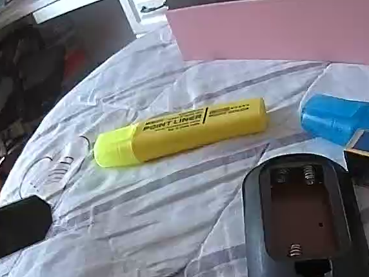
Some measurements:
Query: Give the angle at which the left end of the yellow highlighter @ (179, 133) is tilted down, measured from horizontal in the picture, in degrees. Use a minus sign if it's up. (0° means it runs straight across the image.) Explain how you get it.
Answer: Ends: left (93, 159); right (268, 112)
Result: 15
